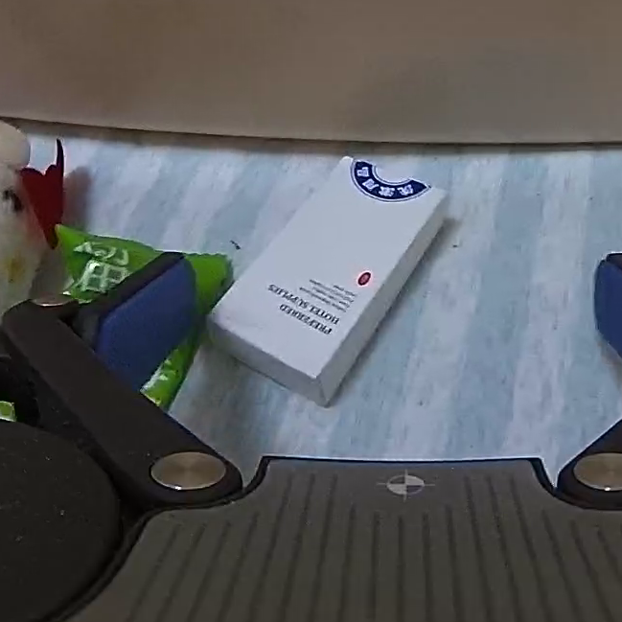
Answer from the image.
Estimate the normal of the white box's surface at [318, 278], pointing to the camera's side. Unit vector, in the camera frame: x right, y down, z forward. [-0.14, -0.48, -0.86]
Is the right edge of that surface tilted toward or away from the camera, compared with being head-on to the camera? toward
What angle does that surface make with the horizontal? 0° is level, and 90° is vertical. 3°
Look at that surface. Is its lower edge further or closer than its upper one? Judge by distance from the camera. closer
